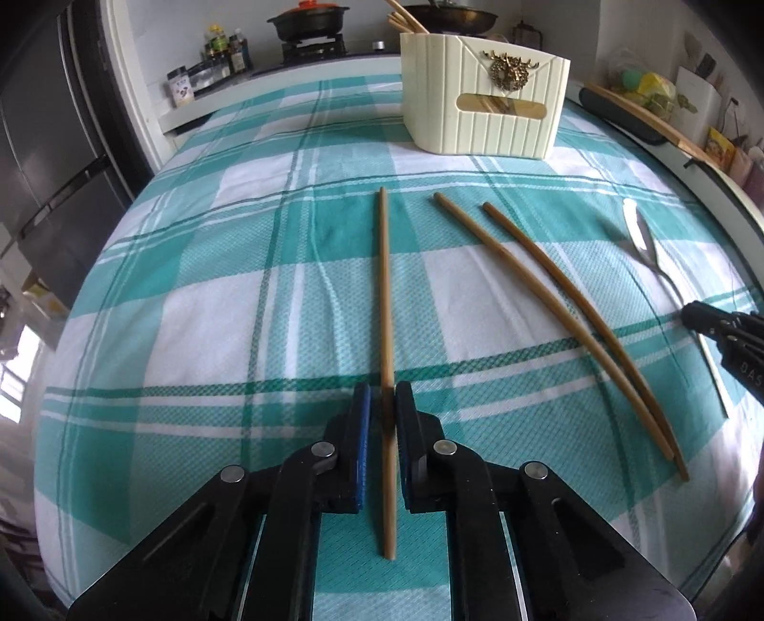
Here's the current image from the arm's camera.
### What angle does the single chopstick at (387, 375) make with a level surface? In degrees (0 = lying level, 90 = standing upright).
2 deg

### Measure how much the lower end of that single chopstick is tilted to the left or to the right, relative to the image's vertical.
Right by 1 deg

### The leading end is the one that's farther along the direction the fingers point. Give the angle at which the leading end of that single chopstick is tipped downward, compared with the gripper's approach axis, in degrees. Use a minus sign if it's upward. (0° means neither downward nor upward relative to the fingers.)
-39

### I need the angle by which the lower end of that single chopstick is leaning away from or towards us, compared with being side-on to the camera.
Towards by 38 deg

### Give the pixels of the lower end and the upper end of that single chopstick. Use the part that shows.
(390, 560) and (382, 187)

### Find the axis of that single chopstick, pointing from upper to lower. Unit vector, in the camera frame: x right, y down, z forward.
[0.01, 0.80, -0.60]

